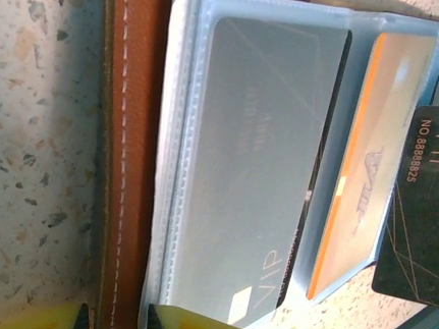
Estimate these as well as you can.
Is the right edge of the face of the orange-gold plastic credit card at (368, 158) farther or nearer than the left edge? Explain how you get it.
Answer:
Normal (right, down, forward): [0.76, 0.29, -0.58]
Result: farther
